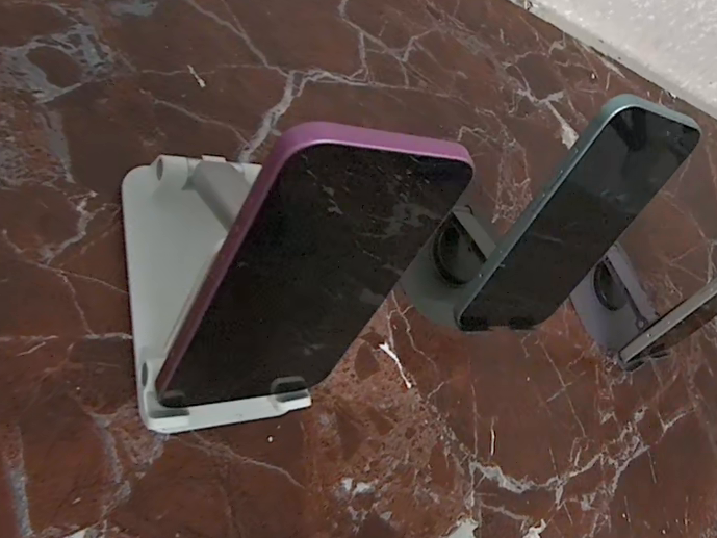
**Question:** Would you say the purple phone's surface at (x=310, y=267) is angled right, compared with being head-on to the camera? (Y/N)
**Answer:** Y

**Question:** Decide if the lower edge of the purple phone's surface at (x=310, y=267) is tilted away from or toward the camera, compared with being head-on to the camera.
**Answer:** Away.

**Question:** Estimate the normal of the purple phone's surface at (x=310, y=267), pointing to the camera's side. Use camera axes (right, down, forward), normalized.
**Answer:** (0.30, 0.81, -0.51)

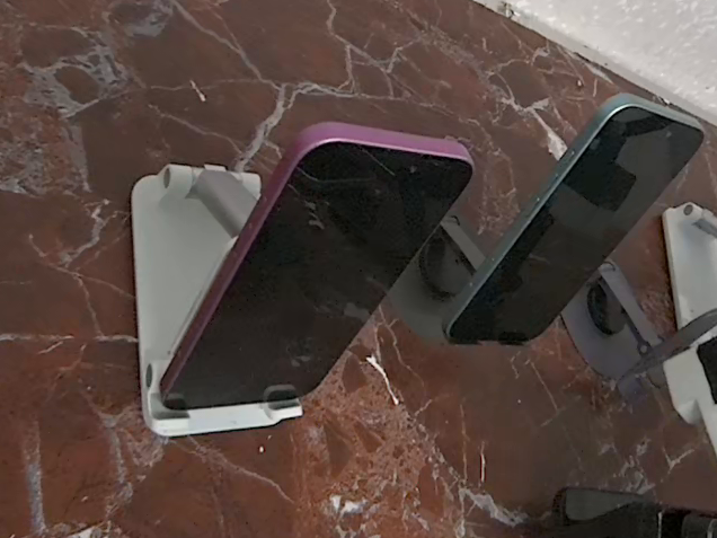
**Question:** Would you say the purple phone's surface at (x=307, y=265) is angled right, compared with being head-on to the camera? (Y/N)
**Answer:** Y

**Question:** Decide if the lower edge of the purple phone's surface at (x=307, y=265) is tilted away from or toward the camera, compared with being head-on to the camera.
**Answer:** Away.

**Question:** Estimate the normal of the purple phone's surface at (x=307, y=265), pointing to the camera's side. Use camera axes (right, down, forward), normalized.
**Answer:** (0.32, 0.79, -0.53)

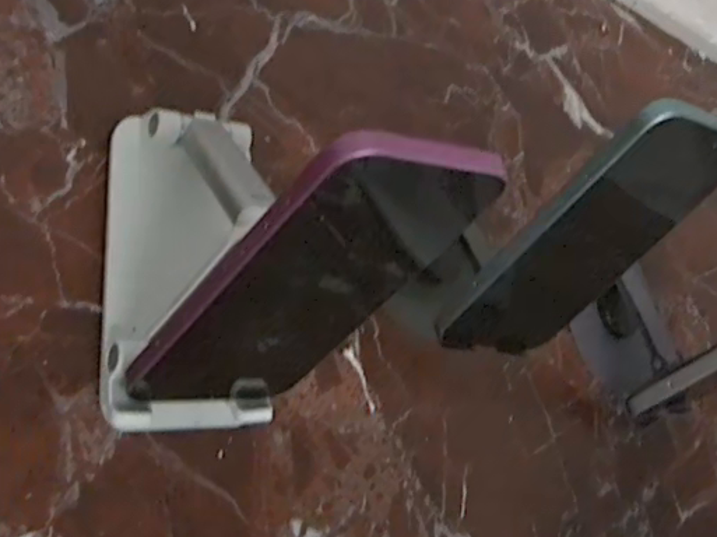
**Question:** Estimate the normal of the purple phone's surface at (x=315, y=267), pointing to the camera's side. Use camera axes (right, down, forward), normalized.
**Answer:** (0.27, 0.87, -0.42)

